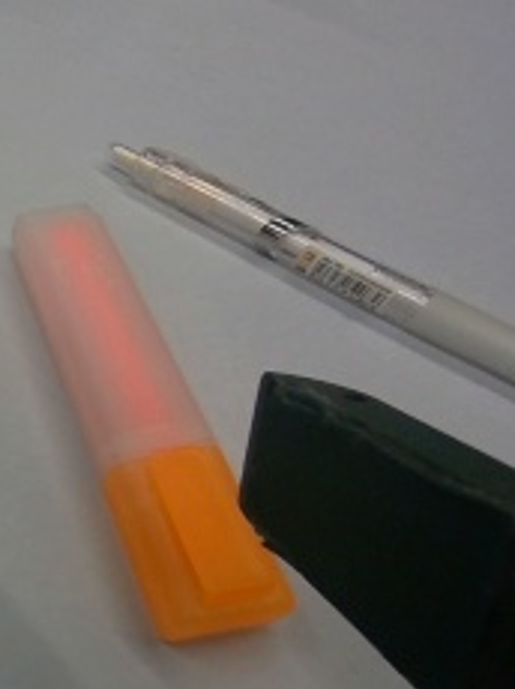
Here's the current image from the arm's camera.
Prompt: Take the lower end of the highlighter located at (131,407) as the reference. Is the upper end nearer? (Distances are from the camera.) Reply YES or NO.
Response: NO

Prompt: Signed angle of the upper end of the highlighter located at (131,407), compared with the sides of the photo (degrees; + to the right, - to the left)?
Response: -22

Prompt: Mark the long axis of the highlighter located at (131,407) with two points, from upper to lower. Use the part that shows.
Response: (50,205) and (223,636)

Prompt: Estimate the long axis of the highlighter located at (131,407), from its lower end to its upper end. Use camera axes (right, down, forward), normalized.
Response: x=-0.40, y=-0.80, z=0.44

